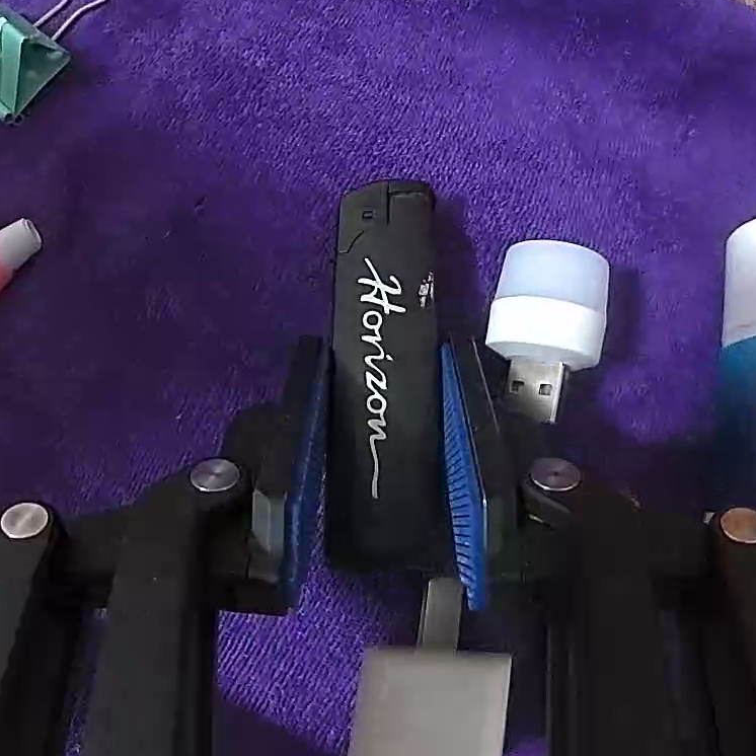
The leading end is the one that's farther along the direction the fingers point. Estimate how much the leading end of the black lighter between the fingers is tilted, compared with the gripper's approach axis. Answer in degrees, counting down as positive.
-52
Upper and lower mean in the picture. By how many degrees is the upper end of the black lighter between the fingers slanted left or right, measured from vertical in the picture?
Right by 1°.
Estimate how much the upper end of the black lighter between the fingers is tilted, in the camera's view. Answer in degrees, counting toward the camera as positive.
-7
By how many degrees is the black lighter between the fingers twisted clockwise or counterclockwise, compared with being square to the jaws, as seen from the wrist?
Clockwise by 1°.
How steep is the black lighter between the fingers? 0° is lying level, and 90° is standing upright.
1°.
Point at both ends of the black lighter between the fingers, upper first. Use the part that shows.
(389, 181) and (381, 576)
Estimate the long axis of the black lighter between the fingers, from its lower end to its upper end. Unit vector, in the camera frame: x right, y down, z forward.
(0.02, -0.99, 0.11)
